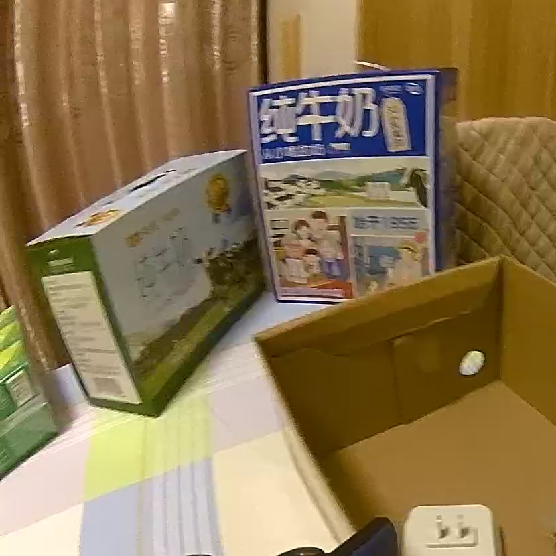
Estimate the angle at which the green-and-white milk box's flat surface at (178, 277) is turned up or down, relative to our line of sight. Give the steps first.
Normal (right, down, forward): x=0.87, y=0.03, z=-0.50
Result: 0 deg

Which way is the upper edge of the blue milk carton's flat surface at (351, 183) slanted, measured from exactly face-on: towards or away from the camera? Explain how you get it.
Normal (right, down, forward): x=-0.47, y=0.43, z=-0.77
Result: towards the camera

